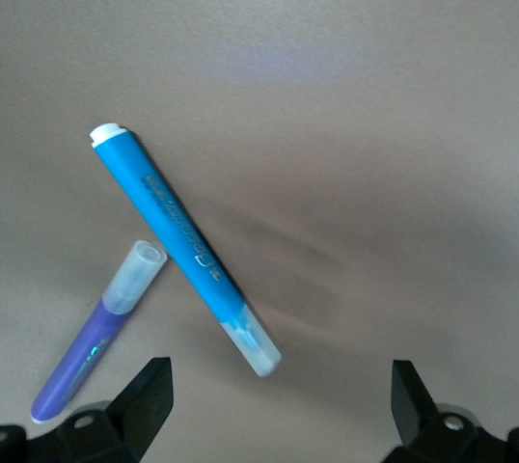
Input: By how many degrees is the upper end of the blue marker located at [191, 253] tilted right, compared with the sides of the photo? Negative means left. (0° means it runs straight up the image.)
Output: -35
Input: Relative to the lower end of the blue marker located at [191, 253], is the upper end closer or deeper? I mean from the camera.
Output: closer
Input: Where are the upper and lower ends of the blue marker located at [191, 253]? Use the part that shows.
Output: [101, 125] and [273, 369]
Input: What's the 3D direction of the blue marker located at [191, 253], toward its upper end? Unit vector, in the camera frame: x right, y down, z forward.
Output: (-0.51, -0.83, -0.25)
